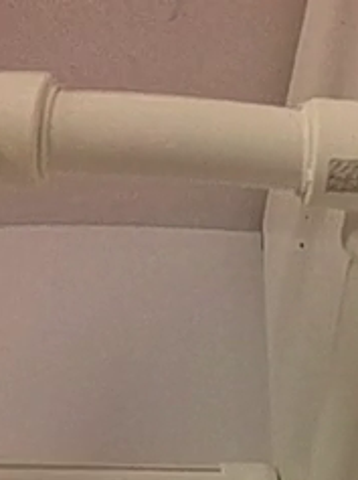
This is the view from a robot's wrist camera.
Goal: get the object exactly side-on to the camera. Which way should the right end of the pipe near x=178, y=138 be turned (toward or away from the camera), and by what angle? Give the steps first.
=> Ends: right x=308, y=150; left x=46, y=133
Axis, left to right (right, down, forward): x=0.99, y=0.05, z=0.12
Result: turn it toward the camera by 6°
